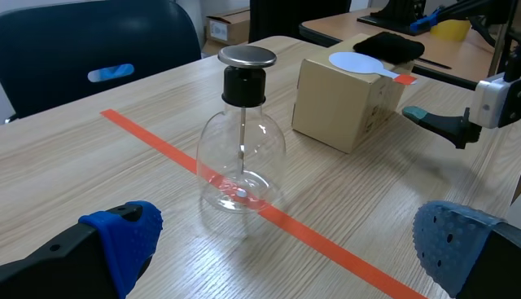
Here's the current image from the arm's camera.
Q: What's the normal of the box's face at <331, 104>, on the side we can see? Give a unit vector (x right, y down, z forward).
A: x=-0.61, y=0.47, z=-0.64
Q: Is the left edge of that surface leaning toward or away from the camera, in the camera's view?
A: Away from the camera
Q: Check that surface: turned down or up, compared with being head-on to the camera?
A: Down
